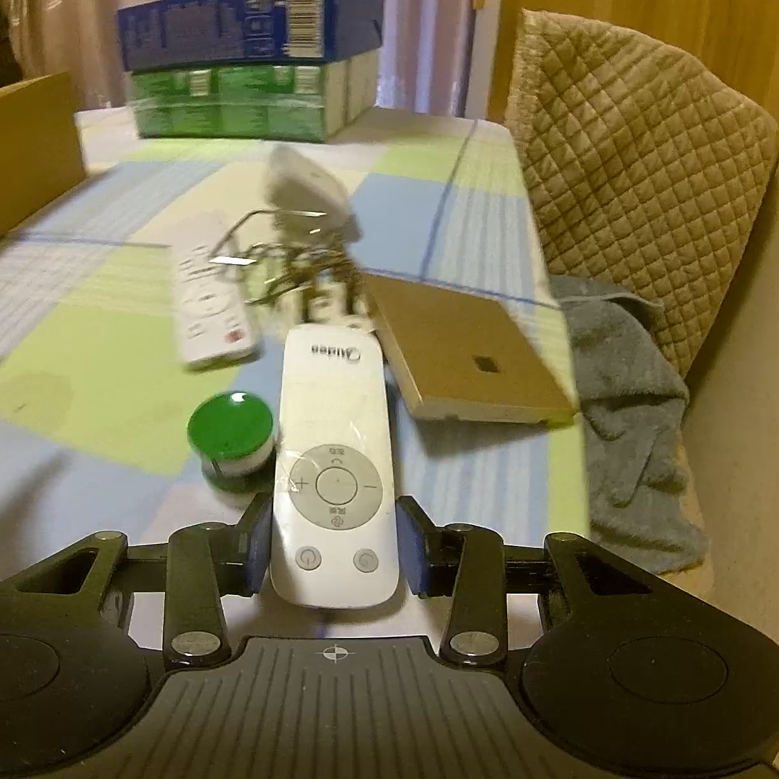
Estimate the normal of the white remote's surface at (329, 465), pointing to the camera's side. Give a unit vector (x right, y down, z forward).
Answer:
x=0.18, y=-0.61, z=-0.77
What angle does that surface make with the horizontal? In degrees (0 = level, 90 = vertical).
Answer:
7°
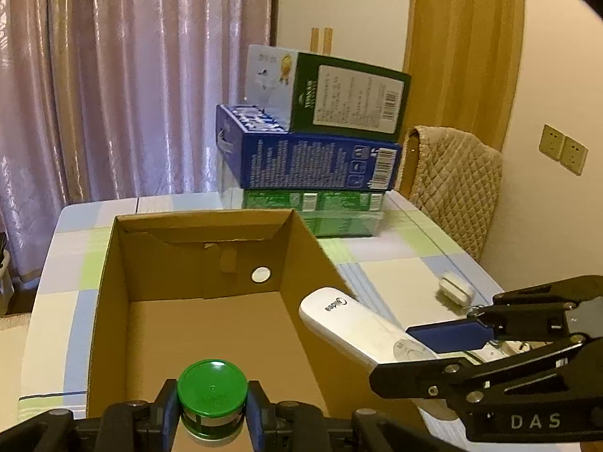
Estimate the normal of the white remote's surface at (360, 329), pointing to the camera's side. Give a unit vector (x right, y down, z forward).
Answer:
x=0.15, y=-0.86, z=-0.49
